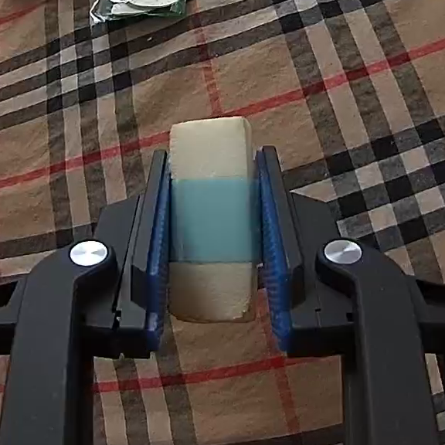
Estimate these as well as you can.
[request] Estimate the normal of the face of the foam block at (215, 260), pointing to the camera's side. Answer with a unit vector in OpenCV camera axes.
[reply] x=-0.15, y=-0.13, z=-0.98
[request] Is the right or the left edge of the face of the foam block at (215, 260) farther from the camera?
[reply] the left edge
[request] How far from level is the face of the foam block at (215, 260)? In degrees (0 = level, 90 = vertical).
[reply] 7°
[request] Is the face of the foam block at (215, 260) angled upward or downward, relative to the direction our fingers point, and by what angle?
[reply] 44° upward
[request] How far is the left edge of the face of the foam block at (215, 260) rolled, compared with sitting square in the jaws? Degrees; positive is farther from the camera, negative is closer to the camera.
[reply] 9
